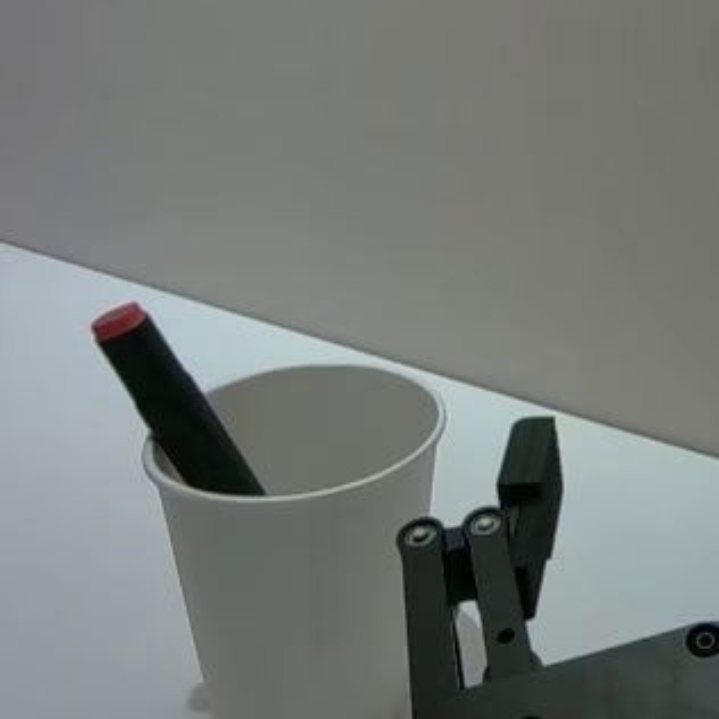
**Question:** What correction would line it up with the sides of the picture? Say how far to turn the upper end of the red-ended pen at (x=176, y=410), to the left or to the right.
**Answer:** turn it to the right by 34 deg

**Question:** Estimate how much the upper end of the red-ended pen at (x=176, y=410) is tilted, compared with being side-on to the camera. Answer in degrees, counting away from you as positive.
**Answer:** -15

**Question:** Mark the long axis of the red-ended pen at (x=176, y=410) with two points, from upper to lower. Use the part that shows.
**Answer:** (x=110, y=310) and (x=241, y=508)

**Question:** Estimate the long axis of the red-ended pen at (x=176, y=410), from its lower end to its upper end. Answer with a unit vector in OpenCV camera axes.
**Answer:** x=-0.47, y=-0.83, z=-0.29

